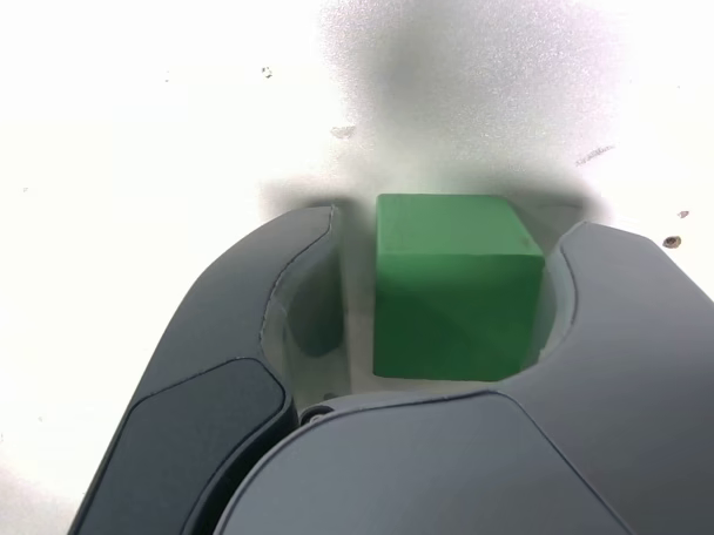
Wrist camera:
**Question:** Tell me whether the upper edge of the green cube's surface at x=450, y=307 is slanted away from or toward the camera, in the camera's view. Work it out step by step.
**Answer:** Normal (right, down, forward): x=-0.08, y=0.37, z=-0.93
Result: Toward.

